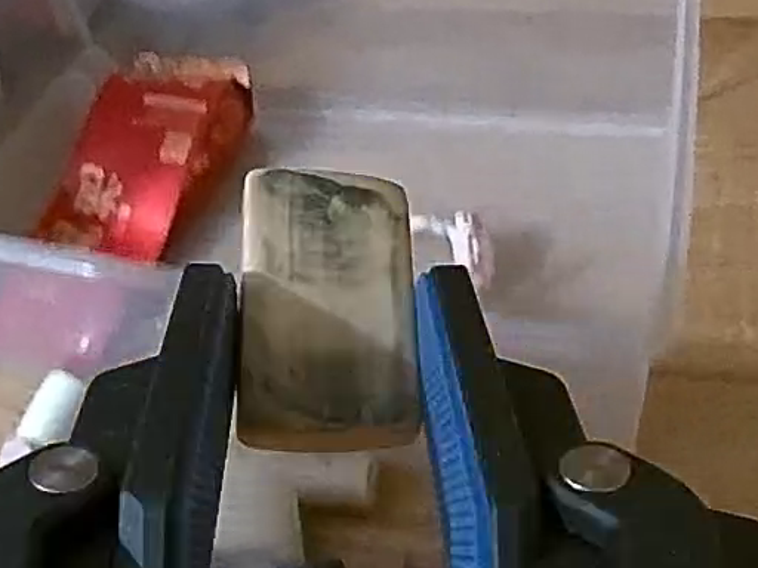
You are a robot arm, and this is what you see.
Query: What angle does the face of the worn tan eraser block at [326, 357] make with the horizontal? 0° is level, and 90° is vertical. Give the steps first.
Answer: Normal (right, down, forward): [0.24, -0.38, -0.89]
Up: [-0.19, -0.64, -0.75]
Result: 30°
